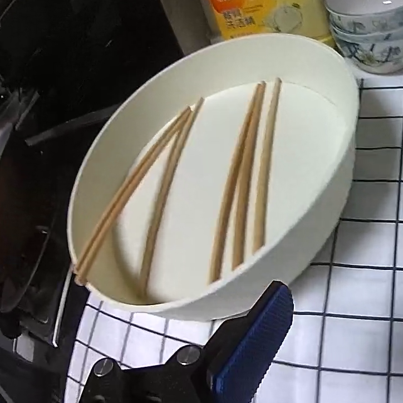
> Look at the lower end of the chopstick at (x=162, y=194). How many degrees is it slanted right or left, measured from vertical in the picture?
16° left
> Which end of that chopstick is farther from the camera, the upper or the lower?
The upper end
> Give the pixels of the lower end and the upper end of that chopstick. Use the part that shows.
(x=140, y=298) and (x=199, y=96)
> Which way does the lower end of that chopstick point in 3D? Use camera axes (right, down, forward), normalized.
[-0.21, 0.84, -0.50]
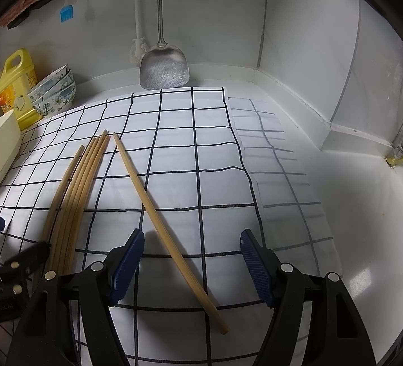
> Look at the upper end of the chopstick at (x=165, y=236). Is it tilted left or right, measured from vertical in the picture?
Left
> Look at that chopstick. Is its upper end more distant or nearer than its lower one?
More distant
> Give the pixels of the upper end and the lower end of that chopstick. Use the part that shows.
(x=114, y=132) and (x=227, y=332)
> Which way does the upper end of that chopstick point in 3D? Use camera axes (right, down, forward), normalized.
[-0.54, -0.66, 0.52]
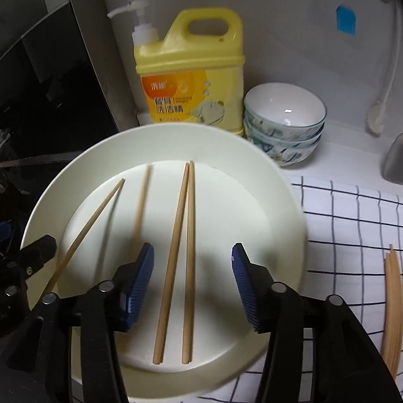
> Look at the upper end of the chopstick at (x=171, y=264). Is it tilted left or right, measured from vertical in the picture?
Right
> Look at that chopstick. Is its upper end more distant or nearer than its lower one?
More distant
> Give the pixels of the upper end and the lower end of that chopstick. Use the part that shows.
(x=188, y=162) and (x=157, y=364)
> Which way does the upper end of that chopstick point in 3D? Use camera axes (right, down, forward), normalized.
[0.08, -0.82, 0.56]
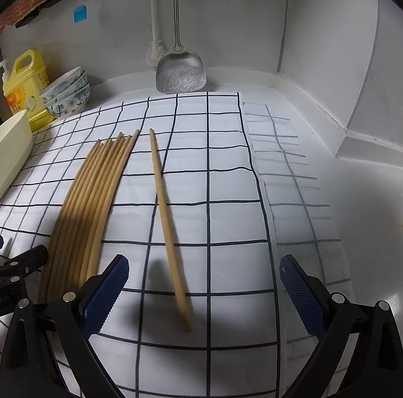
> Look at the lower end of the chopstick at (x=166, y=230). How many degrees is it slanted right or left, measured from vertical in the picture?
10° right
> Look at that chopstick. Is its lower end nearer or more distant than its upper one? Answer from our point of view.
Nearer
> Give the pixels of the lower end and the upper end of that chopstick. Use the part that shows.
(x=189, y=330) and (x=152, y=128)
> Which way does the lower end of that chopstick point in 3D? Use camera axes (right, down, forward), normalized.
[0.25, 0.77, -0.59]
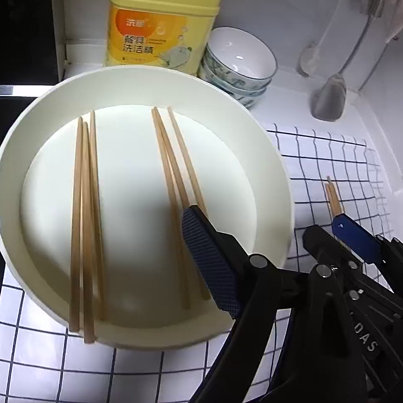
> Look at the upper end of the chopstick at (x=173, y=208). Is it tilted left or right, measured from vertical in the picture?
Left
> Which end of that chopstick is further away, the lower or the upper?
The upper end
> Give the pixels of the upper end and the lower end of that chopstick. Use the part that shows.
(x=153, y=108) and (x=185, y=309)
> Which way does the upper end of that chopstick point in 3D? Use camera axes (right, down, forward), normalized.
[-0.22, -0.92, 0.31]
